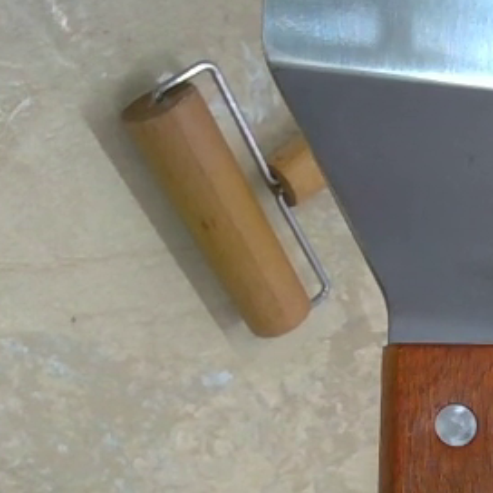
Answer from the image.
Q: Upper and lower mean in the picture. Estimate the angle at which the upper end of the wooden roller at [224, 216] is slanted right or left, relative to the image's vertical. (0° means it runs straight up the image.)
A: 29° left.
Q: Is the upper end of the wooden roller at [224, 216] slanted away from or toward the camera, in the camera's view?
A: Toward.
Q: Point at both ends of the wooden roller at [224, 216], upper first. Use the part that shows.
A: [153, 91] and [288, 331]
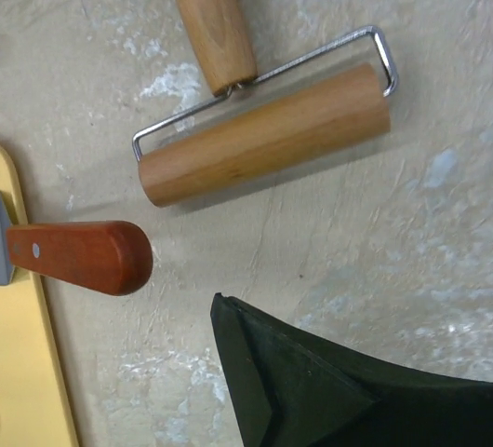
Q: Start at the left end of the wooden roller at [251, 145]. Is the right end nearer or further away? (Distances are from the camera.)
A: Nearer.
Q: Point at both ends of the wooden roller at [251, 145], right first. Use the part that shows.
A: [384, 96] and [142, 186]
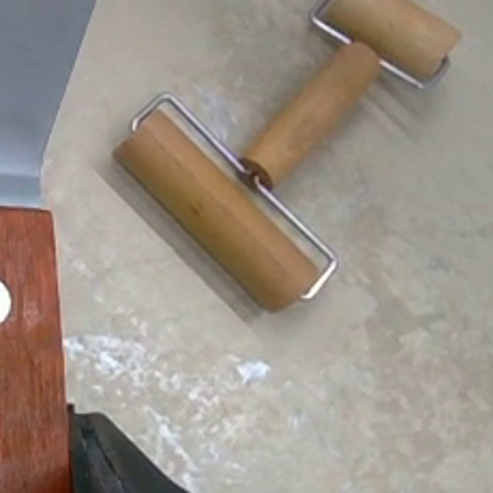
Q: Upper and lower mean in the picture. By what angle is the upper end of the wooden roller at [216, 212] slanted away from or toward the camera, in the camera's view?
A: 6° toward.
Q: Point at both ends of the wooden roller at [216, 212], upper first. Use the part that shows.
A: [136, 126] and [297, 300]
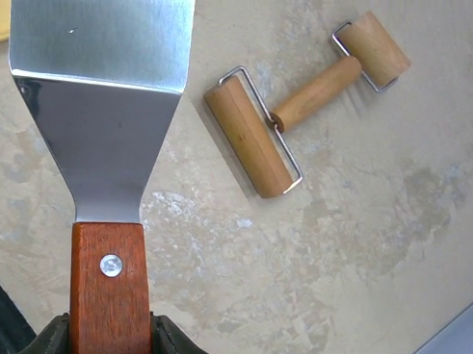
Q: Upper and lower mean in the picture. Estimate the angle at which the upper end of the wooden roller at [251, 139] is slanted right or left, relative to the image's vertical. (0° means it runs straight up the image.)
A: 29° left.
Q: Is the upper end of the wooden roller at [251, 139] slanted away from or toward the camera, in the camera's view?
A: Toward.
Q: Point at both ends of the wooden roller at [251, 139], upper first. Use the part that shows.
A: [220, 83] and [281, 194]
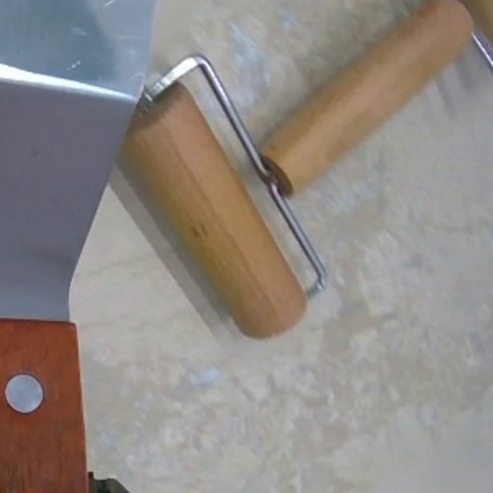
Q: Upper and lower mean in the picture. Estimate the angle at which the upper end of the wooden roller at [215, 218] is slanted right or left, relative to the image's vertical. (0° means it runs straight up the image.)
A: 31° left.
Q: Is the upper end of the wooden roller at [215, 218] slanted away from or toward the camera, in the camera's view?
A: Toward.
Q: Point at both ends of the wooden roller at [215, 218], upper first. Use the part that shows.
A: [145, 104] and [284, 331]
